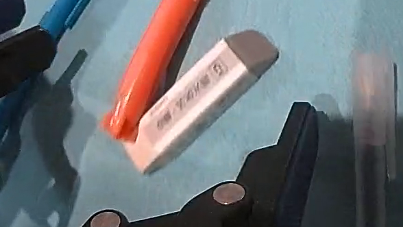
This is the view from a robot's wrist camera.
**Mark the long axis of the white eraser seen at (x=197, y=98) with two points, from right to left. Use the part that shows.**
(x=263, y=35) and (x=133, y=163)

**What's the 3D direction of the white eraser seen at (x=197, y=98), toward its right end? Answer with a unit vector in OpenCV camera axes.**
[0.70, -0.68, -0.22]

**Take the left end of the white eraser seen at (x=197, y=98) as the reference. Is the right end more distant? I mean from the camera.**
No

